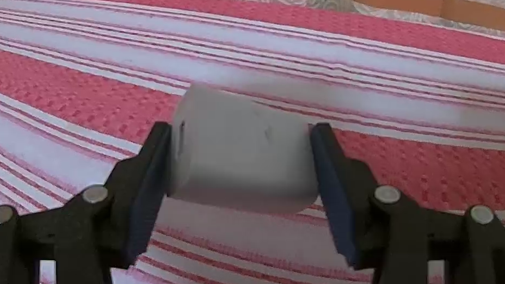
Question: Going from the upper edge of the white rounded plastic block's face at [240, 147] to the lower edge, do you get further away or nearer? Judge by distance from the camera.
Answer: nearer

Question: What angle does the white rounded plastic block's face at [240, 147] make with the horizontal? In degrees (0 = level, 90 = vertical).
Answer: 30 degrees

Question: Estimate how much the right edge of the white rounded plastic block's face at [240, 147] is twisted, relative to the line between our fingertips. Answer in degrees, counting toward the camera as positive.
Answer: -28

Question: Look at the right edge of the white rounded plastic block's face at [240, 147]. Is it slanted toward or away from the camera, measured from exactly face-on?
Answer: away

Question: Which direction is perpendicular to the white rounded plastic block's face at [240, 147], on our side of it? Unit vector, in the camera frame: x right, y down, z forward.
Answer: x=0.50, y=-0.42, z=-0.76

